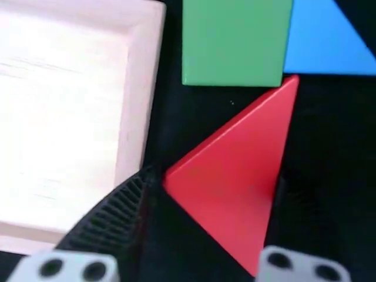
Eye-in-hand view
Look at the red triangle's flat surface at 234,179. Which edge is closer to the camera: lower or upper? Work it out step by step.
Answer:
Normal (right, down, forward): (-0.02, 0.34, -0.94)
Result: Upper.
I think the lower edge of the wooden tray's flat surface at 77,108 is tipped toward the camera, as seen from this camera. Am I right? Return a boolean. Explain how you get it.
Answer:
Normal (right, down, forward): (-0.05, 0.36, -0.93)
Result: False
